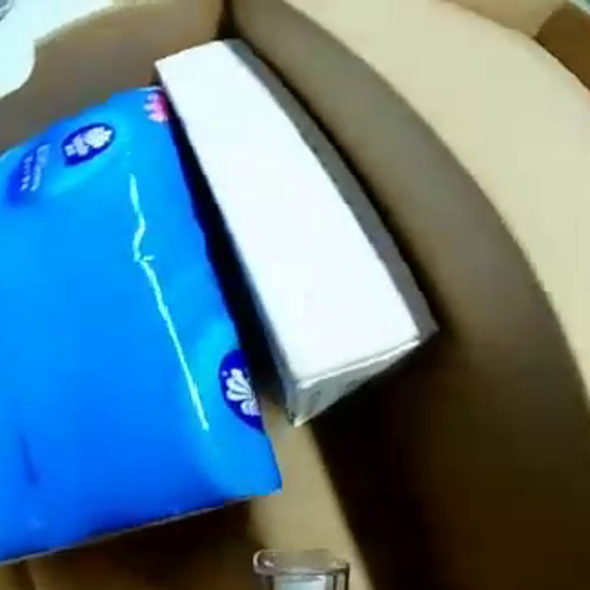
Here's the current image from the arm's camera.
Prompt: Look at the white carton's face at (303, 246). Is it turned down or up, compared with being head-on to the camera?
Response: Up

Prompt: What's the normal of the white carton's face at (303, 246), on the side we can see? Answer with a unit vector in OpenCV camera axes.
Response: [-0.02, -0.42, -0.91]

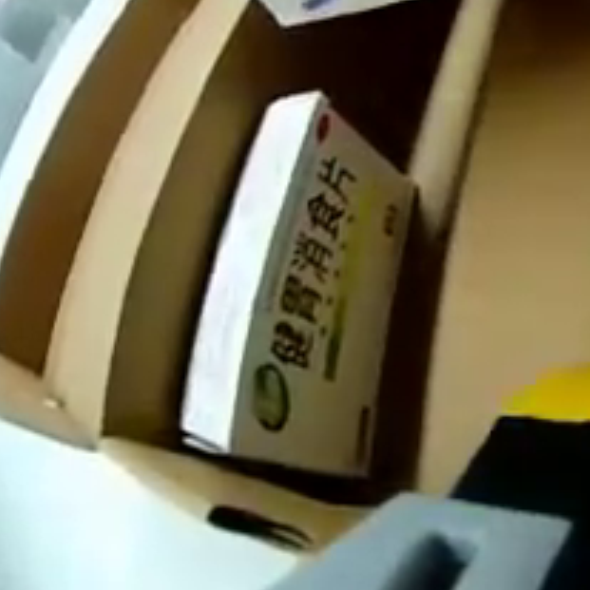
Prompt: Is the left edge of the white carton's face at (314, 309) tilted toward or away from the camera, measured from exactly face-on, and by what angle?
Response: 44° toward

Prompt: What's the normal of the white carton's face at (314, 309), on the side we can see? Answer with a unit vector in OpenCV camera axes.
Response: [0.66, 0.05, -0.75]

